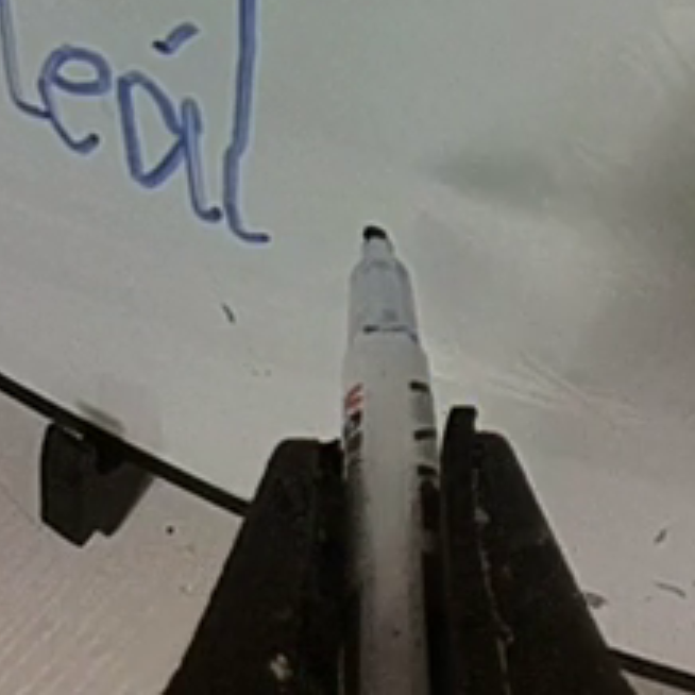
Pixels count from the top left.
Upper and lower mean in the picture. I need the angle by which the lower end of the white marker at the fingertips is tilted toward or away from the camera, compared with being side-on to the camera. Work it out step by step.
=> Ends: lower x=392, y=694; upper x=382, y=227
Axis, upper to lower (right, down, forward): x=-0.02, y=0.40, z=-0.92
Result: Toward the camera by 65°
